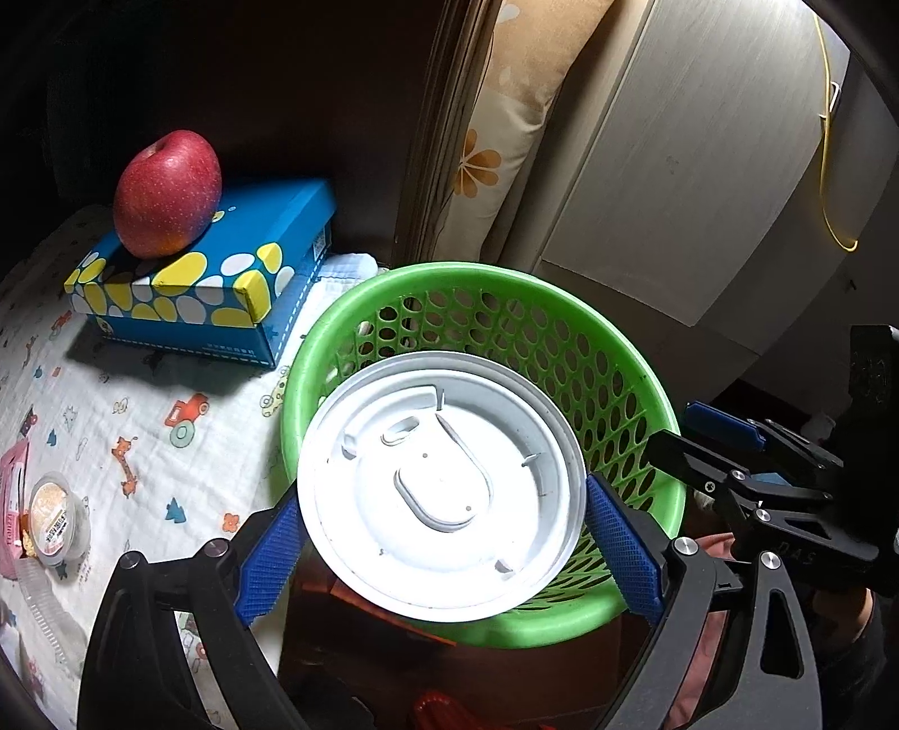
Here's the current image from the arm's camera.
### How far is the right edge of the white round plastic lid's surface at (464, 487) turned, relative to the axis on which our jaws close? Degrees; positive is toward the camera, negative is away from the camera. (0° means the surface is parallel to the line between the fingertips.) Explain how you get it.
Normal (right, down, forward): [0.13, -0.59, -0.79]
Line between the fingertips: [1.00, 0.01, 0.01]
Result: -6

